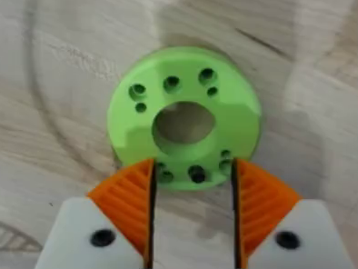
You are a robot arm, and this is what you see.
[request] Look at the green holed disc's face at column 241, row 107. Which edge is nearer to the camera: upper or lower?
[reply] Upper.
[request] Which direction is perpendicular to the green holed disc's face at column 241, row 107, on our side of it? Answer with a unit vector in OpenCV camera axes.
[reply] (-0.03, 0.46, -0.89)
